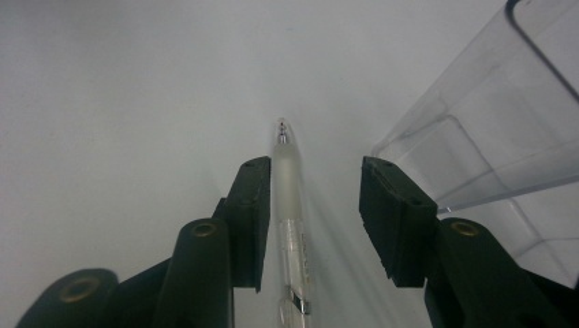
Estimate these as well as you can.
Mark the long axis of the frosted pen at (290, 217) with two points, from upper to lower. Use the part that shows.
(282, 119) and (300, 327)
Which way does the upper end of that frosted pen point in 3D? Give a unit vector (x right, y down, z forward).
x=-0.09, y=-0.96, z=0.28
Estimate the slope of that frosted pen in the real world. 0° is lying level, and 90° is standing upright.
0 degrees
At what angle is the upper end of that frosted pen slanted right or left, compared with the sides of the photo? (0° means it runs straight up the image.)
5 degrees left
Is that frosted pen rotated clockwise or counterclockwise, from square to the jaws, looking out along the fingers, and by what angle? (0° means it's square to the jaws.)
6 degrees counterclockwise
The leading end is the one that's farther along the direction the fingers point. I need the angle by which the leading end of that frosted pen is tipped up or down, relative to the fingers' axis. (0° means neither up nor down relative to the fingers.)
56 degrees up
